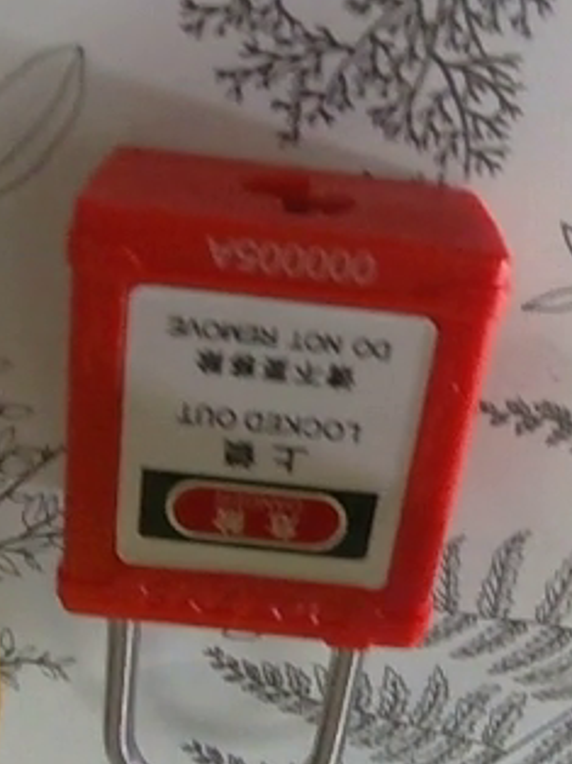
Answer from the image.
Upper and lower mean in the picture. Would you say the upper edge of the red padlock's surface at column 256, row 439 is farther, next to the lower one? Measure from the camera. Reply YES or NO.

NO

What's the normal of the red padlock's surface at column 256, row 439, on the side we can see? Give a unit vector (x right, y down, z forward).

[-0.01, 0.47, -0.88]

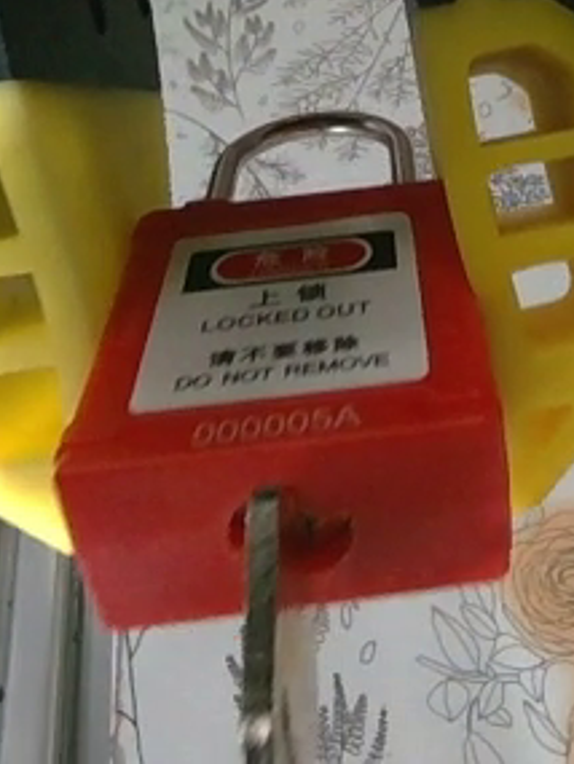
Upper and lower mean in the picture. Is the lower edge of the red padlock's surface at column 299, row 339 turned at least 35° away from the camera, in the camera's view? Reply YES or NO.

NO

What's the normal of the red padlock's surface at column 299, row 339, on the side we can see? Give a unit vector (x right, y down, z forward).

[-0.16, -0.76, -0.62]

